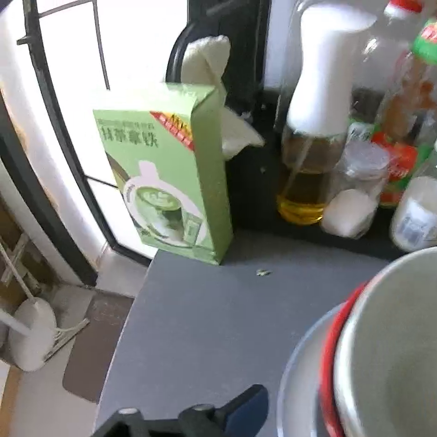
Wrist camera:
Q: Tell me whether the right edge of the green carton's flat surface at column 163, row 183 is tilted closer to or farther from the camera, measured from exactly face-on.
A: closer
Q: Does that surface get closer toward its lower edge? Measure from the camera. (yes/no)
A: no
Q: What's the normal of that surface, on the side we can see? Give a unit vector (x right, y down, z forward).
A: [-0.41, 0.71, -0.56]
